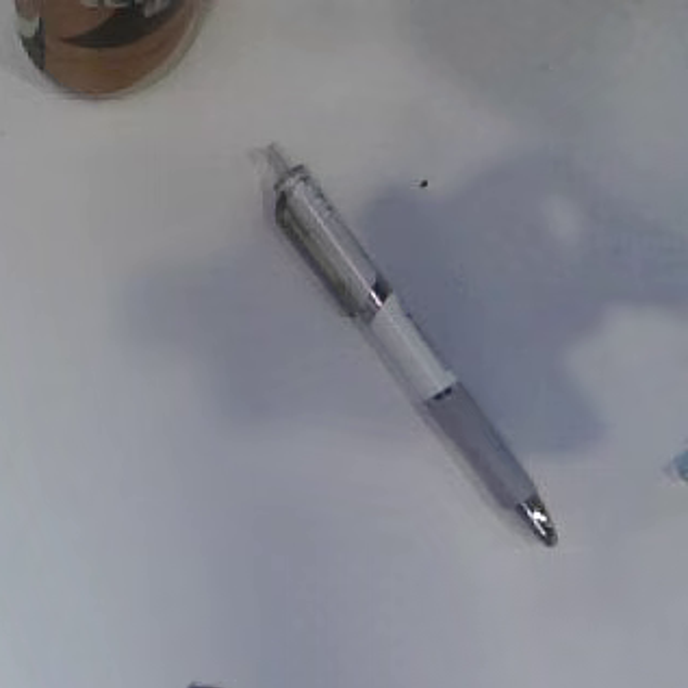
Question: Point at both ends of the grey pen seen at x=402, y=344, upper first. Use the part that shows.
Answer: x=259, y=155 and x=555, y=544

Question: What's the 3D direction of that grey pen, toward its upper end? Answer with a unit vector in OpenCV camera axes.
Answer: x=-0.59, y=-0.81, z=0.07

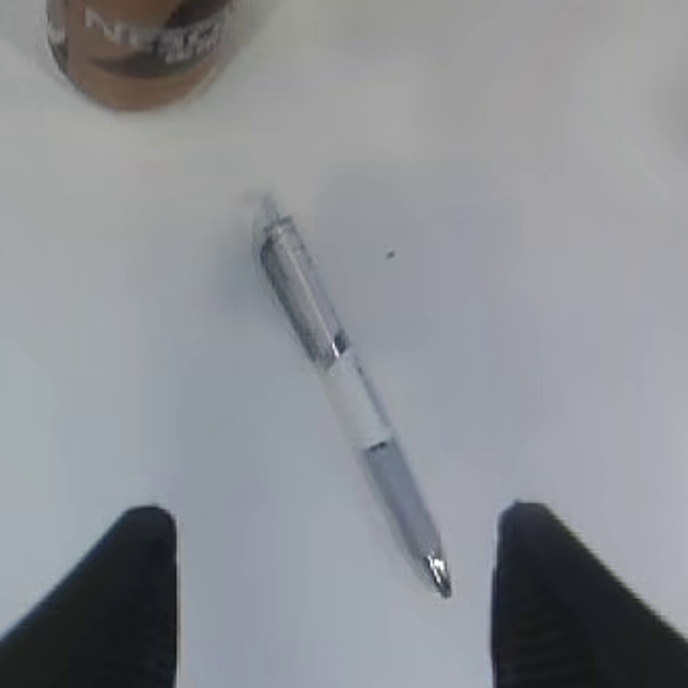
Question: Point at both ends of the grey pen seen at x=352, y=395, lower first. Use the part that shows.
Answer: x=449, y=595 and x=259, y=203

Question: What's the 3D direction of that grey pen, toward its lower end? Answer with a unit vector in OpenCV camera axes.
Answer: x=0.44, y=0.90, z=-0.04

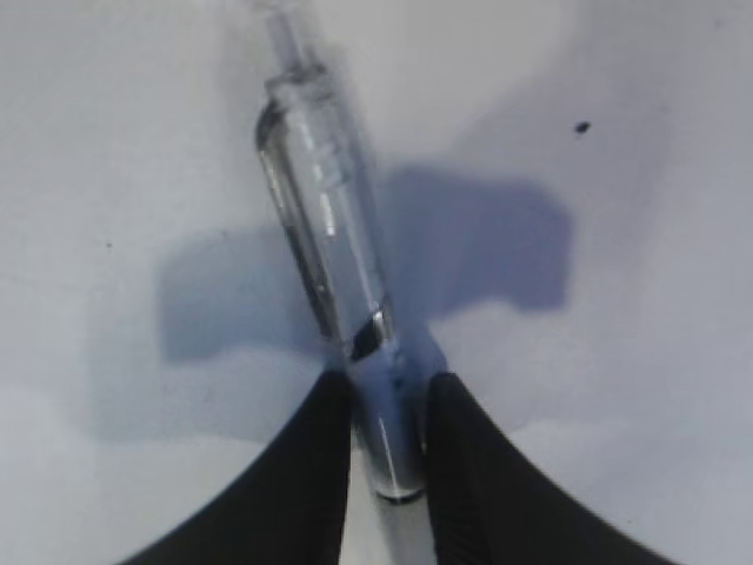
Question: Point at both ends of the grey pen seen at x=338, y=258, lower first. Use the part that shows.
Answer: x=409, y=499 and x=265, y=11

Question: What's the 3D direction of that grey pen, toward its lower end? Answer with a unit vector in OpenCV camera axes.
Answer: x=0.25, y=0.91, z=0.32

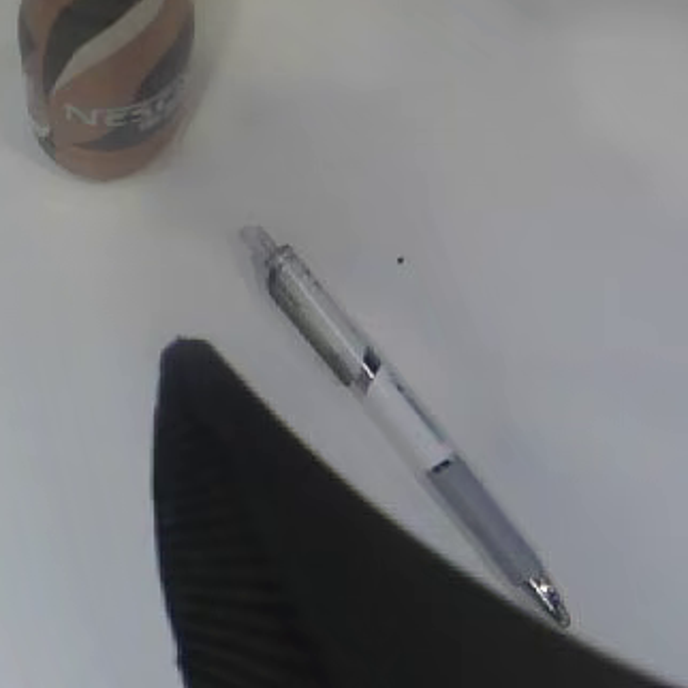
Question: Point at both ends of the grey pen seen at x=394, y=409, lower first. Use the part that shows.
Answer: x=571, y=624 and x=245, y=228

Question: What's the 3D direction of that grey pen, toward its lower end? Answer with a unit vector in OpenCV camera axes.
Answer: x=0.62, y=0.79, z=-0.05

